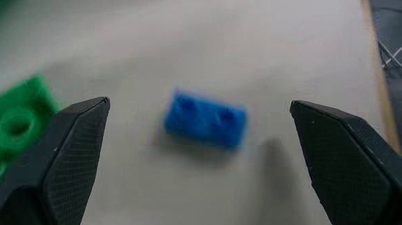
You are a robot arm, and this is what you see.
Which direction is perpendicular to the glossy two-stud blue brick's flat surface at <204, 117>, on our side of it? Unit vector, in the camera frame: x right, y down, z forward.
(0.01, -0.23, -0.97)

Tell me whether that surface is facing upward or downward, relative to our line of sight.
Up

